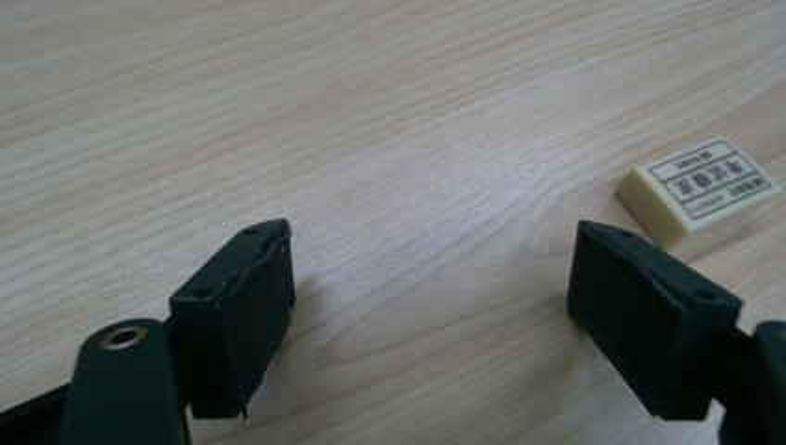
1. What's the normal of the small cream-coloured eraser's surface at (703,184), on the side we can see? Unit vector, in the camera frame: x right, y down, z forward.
x=0.01, y=-0.45, z=-0.89
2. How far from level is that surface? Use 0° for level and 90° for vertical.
2 degrees
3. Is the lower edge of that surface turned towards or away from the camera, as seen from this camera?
towards
